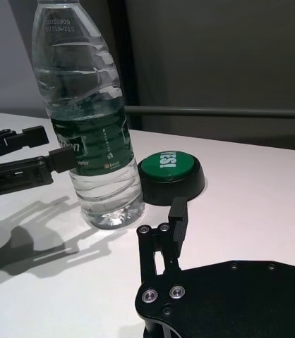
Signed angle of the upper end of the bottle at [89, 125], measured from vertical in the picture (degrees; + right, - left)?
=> -17
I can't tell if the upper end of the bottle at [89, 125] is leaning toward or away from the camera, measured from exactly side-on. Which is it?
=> toward
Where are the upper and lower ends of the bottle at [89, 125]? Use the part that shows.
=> [51, 0] and [121, 227]
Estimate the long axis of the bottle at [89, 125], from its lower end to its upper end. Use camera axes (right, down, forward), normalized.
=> [-0.18, -0.87, -0.46]
